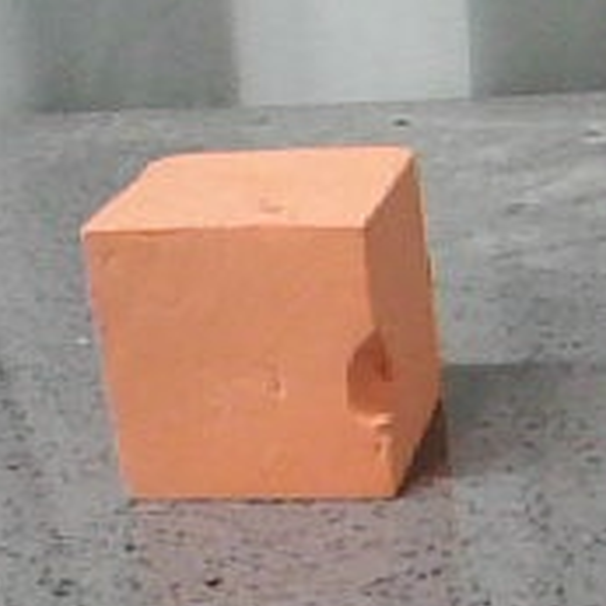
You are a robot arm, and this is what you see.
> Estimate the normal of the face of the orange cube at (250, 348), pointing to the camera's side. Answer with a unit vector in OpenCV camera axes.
x=-0.24, y=0.34, z=-0.91
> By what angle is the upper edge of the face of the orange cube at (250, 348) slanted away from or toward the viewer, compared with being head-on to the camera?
22 degrees toward
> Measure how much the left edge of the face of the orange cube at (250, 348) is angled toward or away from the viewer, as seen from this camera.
16 degrees away
